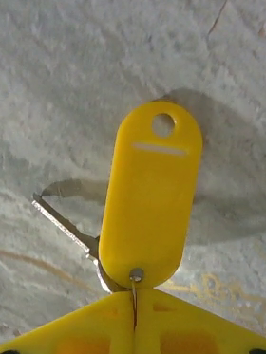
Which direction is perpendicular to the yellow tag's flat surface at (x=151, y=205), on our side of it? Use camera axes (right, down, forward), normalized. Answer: [0.10, 0.16, -0.98]
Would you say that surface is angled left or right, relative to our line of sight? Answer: right
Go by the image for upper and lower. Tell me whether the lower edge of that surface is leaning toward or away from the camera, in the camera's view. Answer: away from the camera
